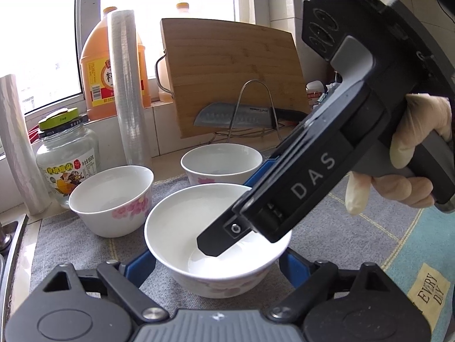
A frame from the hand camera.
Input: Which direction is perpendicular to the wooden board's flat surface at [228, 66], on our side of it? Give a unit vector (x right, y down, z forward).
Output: (0.49, 0.05, -0.87)
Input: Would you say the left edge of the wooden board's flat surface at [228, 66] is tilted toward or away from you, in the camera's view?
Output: Toward me.
